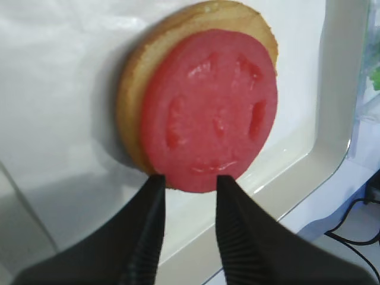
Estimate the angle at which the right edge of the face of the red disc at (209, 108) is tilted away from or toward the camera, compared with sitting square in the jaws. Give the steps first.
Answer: Normal (right, down, forward): (0.57, 0.38, -0.73)
Line between the fingertips: (1.00, -0.01, 0.01)
Result: 34° away
